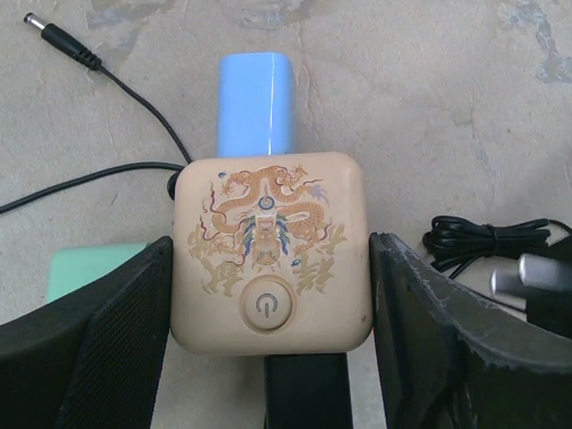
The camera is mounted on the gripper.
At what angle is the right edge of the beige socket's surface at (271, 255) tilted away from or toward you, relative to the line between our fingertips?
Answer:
4 degrees toward
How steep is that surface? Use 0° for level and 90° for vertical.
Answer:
18 degrees
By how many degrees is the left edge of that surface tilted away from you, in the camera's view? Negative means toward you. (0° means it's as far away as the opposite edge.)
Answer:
7
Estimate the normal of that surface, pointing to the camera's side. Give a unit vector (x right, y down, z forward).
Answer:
x=-0.09, y=-0.20, z=-0.98
